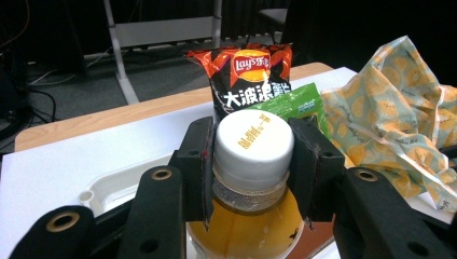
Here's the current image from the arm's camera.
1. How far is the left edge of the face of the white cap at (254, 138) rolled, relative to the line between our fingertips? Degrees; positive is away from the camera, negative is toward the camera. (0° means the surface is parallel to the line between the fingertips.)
-2
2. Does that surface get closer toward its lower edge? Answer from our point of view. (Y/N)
Y
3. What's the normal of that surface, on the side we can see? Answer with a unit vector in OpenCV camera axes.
[0.04, -0.74, -0.67]
